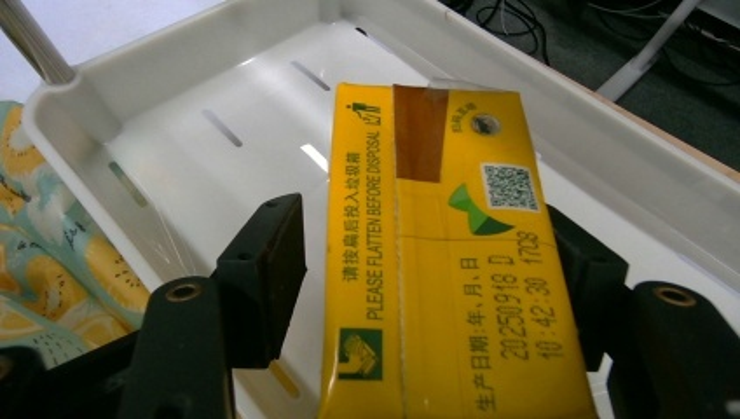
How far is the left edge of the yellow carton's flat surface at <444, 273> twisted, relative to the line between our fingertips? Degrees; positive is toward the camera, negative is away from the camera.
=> 3
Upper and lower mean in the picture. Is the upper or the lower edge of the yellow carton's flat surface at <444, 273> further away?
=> Upper.
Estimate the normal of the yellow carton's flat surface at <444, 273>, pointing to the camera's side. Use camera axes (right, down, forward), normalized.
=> [0.07, -0.48, -0.87]
